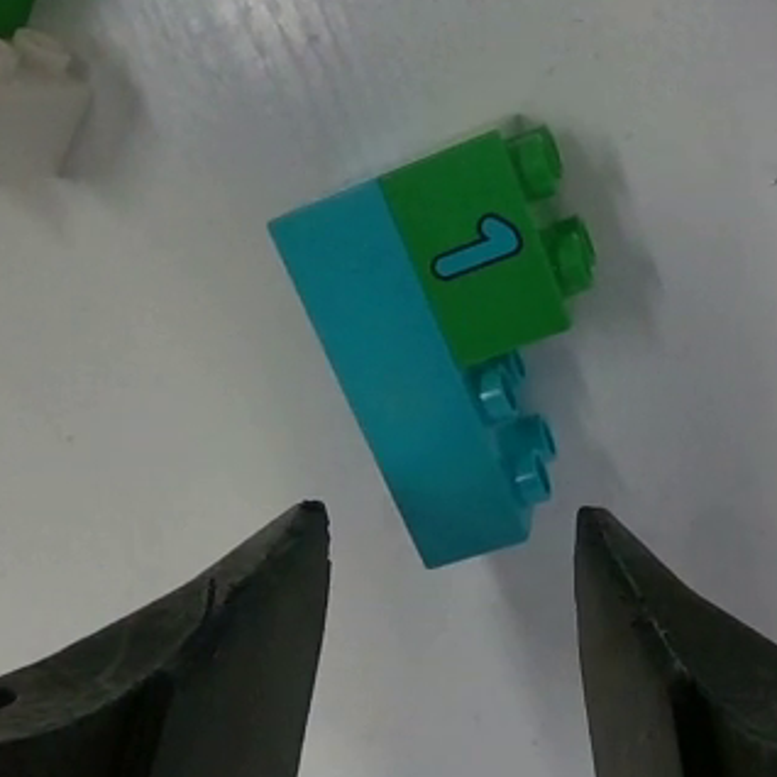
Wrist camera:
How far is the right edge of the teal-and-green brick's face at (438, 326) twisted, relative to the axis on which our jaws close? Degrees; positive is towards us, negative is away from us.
6
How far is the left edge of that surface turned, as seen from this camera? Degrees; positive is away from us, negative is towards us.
9
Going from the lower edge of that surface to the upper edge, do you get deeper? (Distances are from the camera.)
No
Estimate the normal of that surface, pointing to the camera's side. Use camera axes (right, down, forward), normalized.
(-0.20, 0.35, -0.92)
